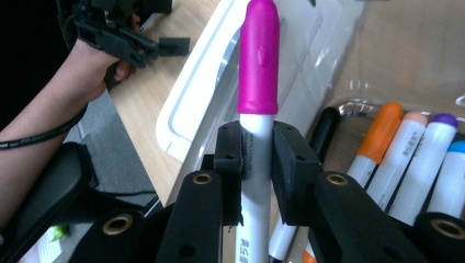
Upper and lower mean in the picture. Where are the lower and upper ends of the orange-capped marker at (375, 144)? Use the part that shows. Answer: (354, 183) and (396, 103)
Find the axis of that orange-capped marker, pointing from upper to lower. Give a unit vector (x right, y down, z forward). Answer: [-0.48, 0.88, -0.04]
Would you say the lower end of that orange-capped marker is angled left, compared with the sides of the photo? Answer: Yes.
